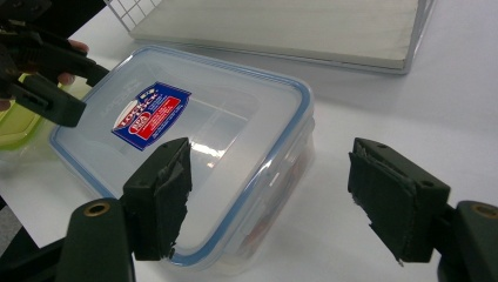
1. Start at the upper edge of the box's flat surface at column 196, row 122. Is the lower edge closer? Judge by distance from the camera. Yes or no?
yes
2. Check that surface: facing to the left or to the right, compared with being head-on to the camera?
to the left
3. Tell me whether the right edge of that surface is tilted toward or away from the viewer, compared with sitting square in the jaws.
toward the viewer
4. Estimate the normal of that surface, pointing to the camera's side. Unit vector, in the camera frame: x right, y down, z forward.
x=-0.30, y=-0.52, z=-0.80
